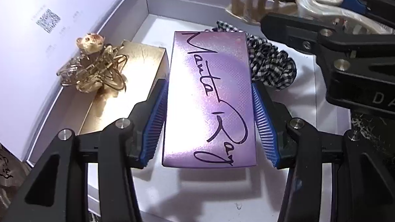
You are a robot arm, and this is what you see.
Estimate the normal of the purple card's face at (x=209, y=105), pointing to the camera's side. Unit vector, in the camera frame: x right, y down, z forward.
x=0.00, y=-0.25, z=-0.97
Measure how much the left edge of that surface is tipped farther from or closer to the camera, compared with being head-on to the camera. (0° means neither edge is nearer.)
Closer to the camera by 3 degrees
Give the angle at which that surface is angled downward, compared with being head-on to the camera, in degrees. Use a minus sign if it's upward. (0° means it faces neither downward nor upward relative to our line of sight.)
-16
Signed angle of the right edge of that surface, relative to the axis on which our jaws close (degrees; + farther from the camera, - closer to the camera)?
2
